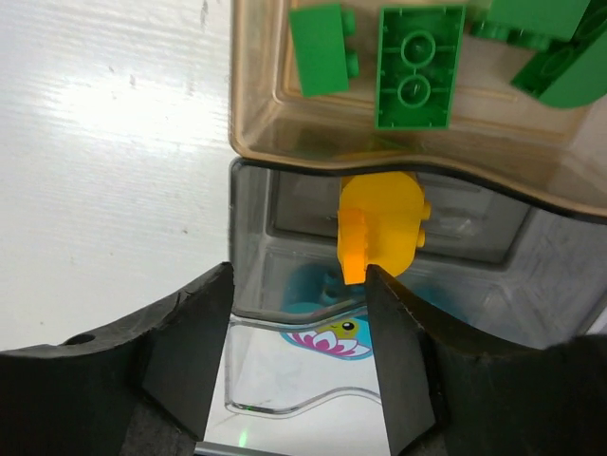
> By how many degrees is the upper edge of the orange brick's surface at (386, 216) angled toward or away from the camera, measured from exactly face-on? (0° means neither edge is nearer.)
30 degrees toward
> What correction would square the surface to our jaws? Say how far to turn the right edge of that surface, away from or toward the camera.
turn it 4 degrees away from the camera
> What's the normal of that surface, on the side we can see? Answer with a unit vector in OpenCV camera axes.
(-0.11, 0.52, -0.85)
